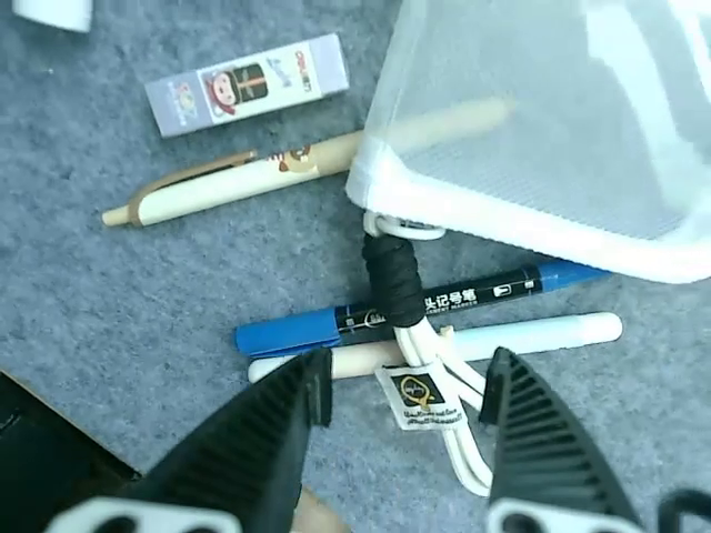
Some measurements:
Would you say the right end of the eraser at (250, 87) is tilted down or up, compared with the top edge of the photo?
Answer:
Up
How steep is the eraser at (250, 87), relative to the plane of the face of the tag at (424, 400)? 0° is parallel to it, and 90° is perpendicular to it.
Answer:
26°
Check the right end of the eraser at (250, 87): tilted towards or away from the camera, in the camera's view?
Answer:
Towards
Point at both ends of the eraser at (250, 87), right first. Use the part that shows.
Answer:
(344, 64) and (152, 110)
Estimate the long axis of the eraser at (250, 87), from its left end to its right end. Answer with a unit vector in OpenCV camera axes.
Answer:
x=0.97, y=-0.21, z=-0.11
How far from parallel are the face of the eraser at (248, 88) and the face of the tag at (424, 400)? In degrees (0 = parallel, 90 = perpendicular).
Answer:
27°
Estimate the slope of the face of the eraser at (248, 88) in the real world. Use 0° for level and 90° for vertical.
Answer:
2°
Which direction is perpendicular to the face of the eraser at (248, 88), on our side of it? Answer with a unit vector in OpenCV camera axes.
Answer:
x=-0.04, y=0.32, z=-0.95
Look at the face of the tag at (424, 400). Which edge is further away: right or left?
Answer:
Left
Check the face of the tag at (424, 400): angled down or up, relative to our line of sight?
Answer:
Down
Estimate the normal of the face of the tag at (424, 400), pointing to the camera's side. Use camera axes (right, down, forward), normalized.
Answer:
x=-0.44, y=0.47, z=-0.76
